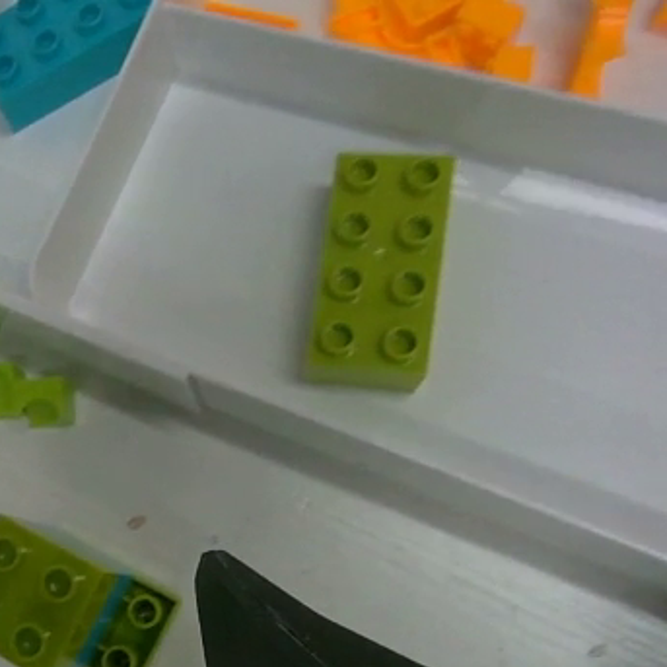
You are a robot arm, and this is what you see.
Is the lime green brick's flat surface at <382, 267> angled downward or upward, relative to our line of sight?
Upward

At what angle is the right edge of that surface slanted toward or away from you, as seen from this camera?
Away from me by 6 deg

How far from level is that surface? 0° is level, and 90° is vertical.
1 deg

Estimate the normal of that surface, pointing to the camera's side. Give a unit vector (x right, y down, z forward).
(0.06, -0.31, -0.95)

